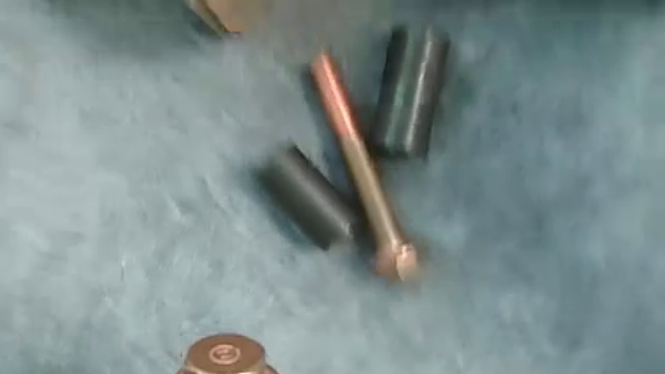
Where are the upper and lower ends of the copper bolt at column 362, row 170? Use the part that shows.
column 316, row 55 and column 406, row 279

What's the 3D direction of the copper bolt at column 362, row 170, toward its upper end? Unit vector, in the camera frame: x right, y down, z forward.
[-0.38, -0.91, 0.12]

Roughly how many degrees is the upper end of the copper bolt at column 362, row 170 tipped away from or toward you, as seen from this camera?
8 degrees away from me.

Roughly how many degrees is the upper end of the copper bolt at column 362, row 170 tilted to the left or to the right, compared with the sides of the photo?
22 degrees to the left.

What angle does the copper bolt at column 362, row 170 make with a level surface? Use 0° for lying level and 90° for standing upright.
6 degrees.

